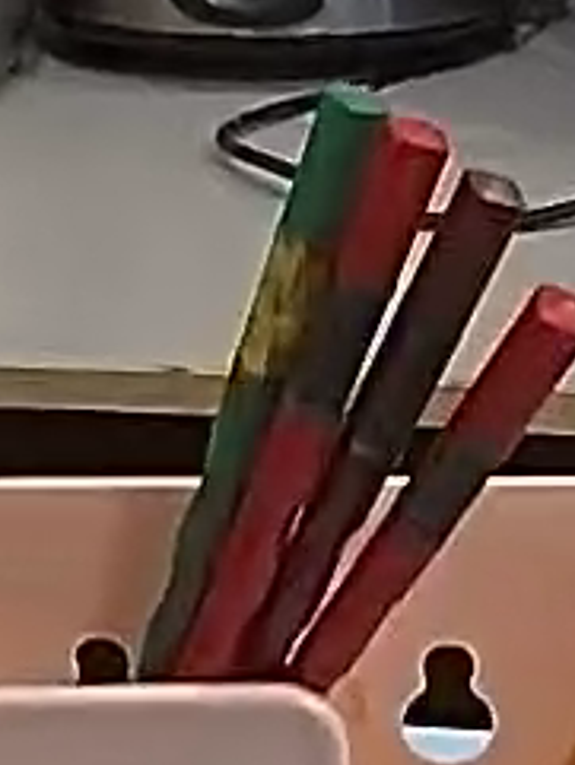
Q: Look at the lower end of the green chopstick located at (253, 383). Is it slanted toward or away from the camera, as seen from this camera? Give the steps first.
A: Ends: lower (150, 680); upper (355, 87)
Axis, upper to lower (right, down, forward): x=-0.29, y=0.82, z=0.49
Result: Away from the camera.
